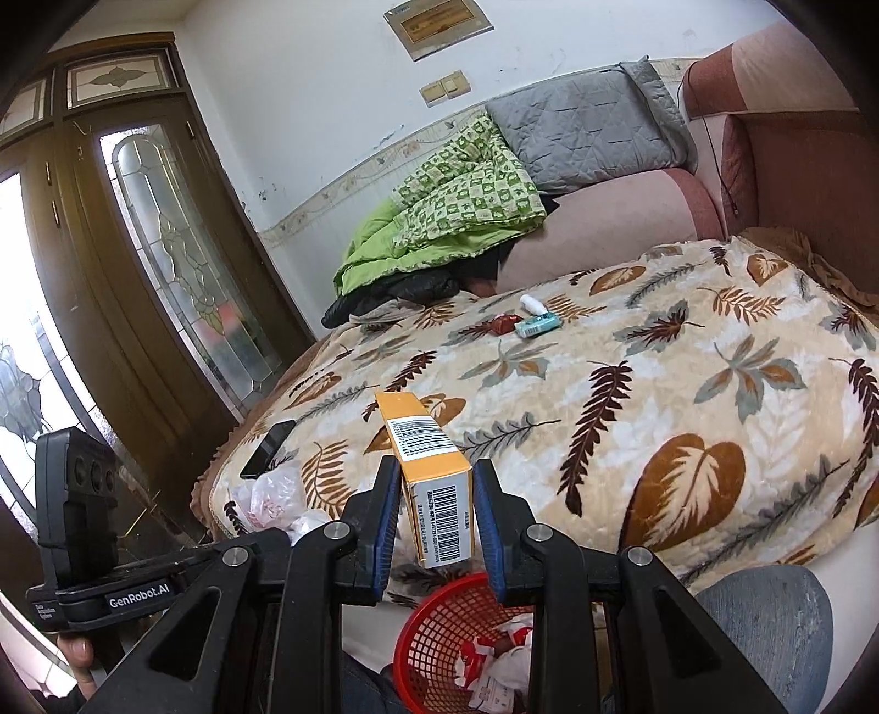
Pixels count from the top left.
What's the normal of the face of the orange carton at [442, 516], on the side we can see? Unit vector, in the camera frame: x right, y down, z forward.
[0.23, 0.17, -0.96]

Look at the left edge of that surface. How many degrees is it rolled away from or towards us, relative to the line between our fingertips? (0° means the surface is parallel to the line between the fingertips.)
12 deg towards.

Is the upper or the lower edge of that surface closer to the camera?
Upper.

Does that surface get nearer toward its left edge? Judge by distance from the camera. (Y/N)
Y

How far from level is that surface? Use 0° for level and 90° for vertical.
82 deg.

